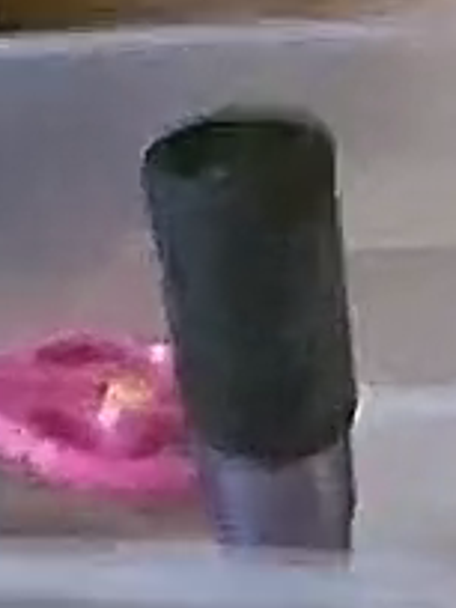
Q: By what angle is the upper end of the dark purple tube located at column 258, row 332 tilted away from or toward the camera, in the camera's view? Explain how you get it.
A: Ends: upper column 230, row 112; lower column 284, row 553
Axis, lower to upper (right, down, forward): x=-0.11, y=-0.87, z=-0.47
Result: Toward by 30°
